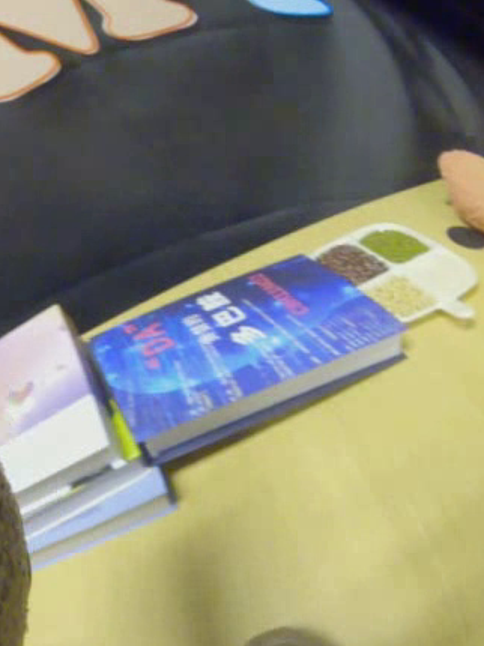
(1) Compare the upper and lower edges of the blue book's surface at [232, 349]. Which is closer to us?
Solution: lower
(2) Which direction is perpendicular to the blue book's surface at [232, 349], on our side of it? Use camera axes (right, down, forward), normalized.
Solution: [-0.20, -0.80, -0.57]
